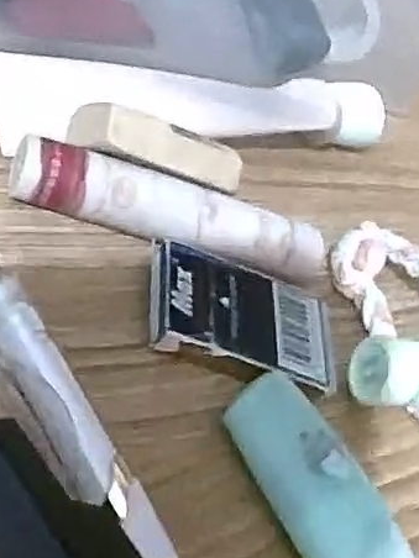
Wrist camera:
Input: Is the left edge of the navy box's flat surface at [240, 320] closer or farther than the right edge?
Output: closer
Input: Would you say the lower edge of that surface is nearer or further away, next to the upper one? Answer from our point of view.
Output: nearer
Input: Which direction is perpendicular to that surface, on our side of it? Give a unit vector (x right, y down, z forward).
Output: x=0.50, y=-0.58, z=-0.64
